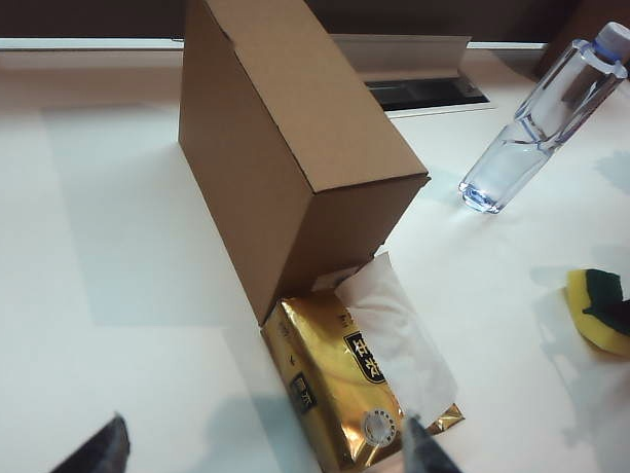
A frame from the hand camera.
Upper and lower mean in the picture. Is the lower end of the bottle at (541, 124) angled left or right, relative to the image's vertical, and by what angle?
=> left by 39 degrees
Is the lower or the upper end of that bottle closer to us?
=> upper
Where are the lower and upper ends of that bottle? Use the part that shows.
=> (473, 208) and (622, 24)
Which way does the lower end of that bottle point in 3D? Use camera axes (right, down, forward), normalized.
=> [-0.28, 0.61, 0.74]
